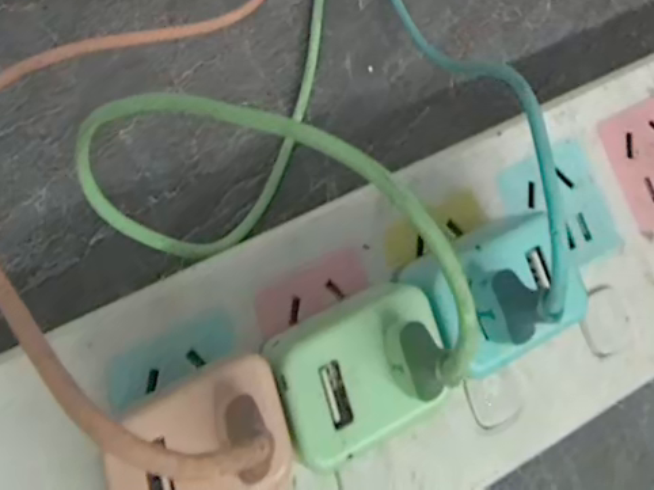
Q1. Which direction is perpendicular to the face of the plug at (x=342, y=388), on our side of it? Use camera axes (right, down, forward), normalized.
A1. x=0.17, y=0.06, z=-0.98

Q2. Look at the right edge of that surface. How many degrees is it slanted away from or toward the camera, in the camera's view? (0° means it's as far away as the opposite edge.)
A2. Away from the camera by 11 deg

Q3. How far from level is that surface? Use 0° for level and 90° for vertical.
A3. 10 deg

